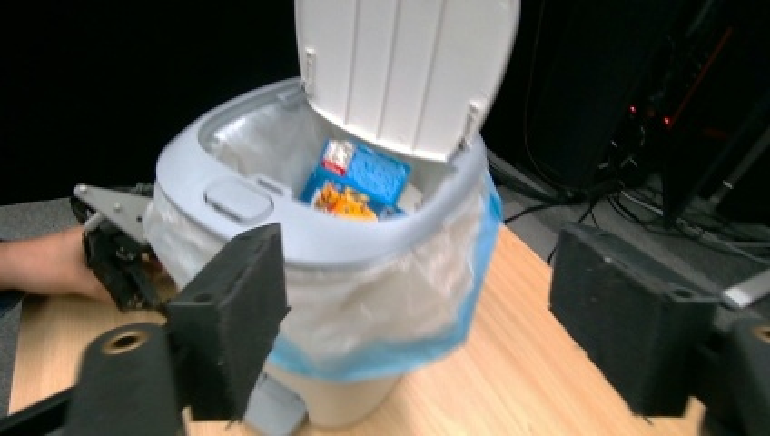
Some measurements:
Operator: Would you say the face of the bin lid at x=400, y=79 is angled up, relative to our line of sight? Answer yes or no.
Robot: No
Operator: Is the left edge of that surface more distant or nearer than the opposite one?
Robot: More distant
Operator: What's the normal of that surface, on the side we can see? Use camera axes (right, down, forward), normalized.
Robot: x=-0.51, y=0.45, z=-0.73
